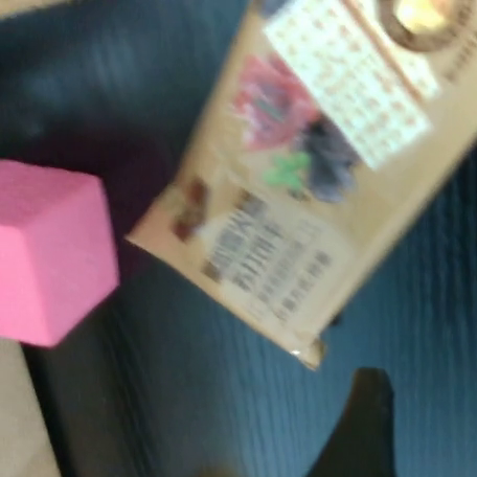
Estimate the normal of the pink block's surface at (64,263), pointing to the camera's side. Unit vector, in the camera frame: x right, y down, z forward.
[0.94, 0.06, -0.33]
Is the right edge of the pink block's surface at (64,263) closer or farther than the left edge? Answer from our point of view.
farther
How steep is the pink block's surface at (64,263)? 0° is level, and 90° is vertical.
83 degrees
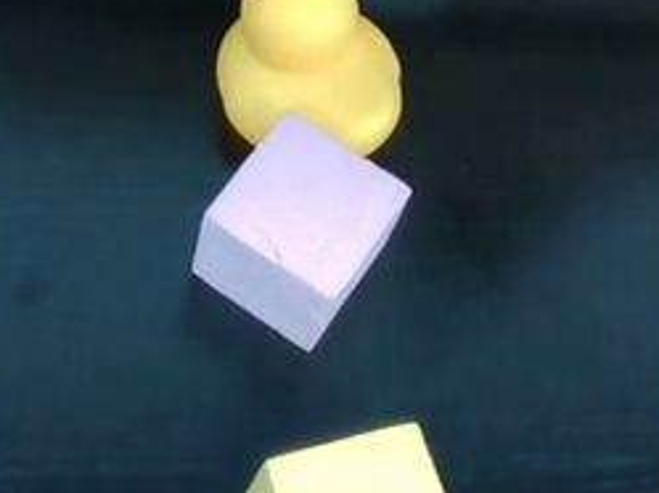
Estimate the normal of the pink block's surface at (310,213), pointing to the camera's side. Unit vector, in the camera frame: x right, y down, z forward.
[0.17, -0.41, -0.90]
